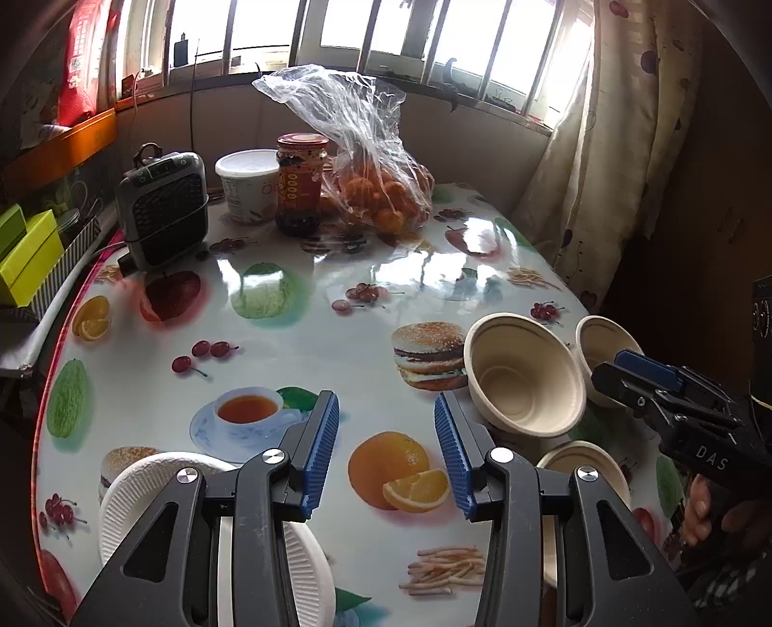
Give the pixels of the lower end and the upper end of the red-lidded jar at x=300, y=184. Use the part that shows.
x=298, y=236 and x=304, y=132
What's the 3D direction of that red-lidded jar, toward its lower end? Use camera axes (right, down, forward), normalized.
x=-0.19, y=0.69, z=0.70
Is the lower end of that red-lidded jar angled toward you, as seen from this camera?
no
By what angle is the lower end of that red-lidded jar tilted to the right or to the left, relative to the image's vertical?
3° left
